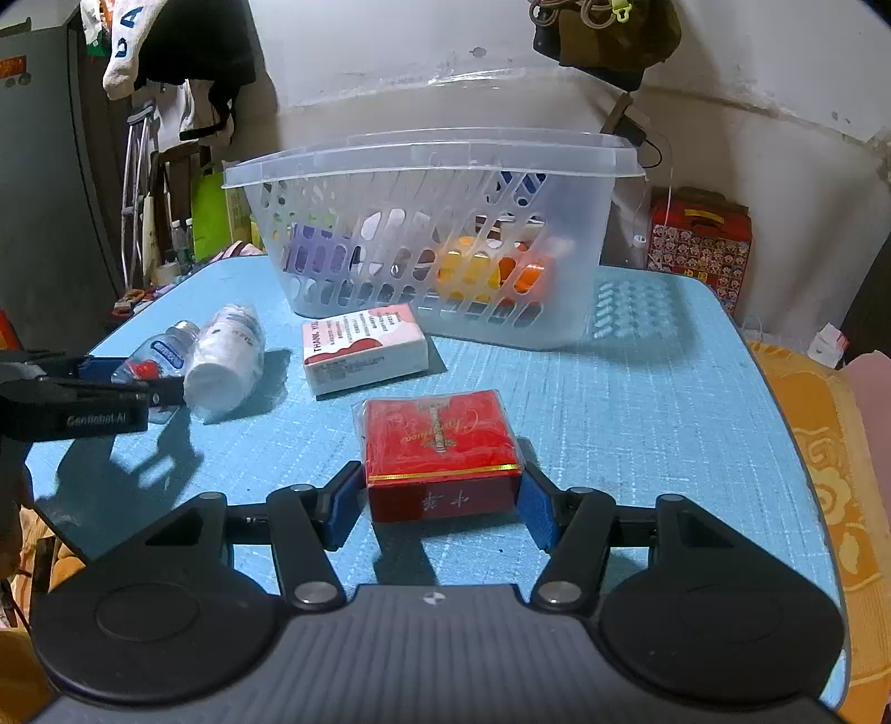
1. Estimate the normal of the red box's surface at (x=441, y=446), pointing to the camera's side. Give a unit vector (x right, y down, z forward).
x=-0.05, y=-0.84, z=-0.54
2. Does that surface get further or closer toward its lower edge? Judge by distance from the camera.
Closer
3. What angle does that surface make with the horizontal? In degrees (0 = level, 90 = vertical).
3 deg
